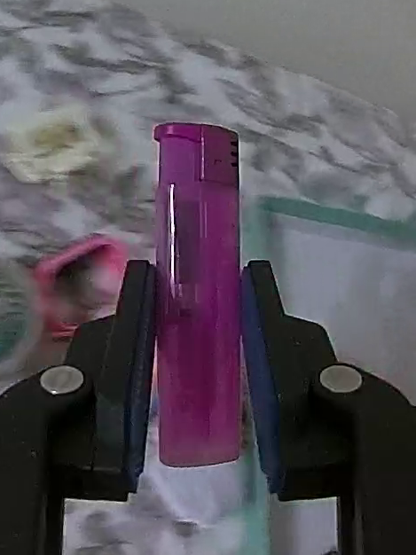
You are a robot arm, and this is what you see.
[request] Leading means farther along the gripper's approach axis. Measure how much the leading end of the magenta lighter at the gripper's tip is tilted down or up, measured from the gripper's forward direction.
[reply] Up by 60 deg
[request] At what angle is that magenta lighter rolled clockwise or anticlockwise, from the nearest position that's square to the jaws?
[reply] Anticlockwise by 1 deg
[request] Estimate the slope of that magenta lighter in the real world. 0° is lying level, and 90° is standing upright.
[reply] 25 deg
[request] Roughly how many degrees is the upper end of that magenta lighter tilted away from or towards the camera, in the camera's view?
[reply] Towards the camera by 2 deg
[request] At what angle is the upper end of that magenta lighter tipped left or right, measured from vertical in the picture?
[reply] Left by 1 deg
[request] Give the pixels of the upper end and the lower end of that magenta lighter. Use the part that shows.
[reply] (196, 123) and (200, 467)
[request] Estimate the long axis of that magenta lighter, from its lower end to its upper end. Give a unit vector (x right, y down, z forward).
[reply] x=-0.02, y=-1.00, z=0.00
